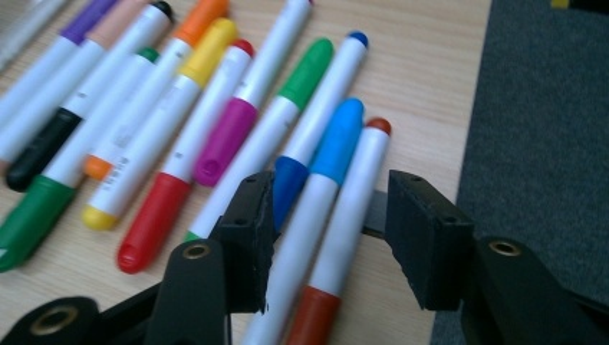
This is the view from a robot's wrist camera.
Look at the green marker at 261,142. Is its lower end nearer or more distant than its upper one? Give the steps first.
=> Ends: lower 189,241; upper 333,45
Axis, upper to lower (right, down, forward): x=-0.54, y=0.80, z=-0.26
Result: Nearer.
